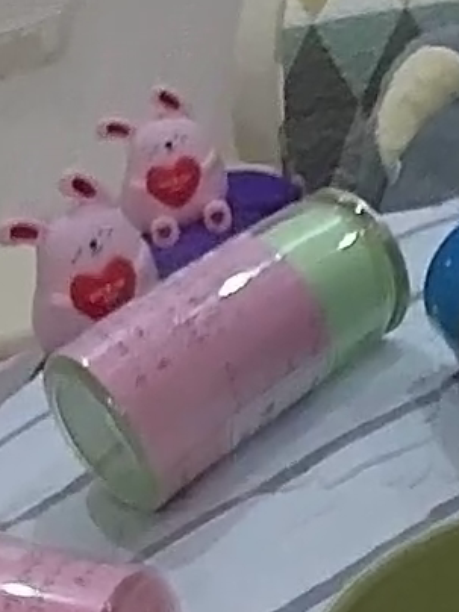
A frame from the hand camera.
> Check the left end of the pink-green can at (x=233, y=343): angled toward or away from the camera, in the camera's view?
toward
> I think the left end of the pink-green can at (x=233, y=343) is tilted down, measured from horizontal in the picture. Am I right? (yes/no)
yes
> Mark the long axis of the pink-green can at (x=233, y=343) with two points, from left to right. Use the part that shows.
(x=83, y=462) and (x=391, y=234)
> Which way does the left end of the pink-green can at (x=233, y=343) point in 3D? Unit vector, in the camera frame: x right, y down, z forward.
(-0.73, 0.50, -0.47)
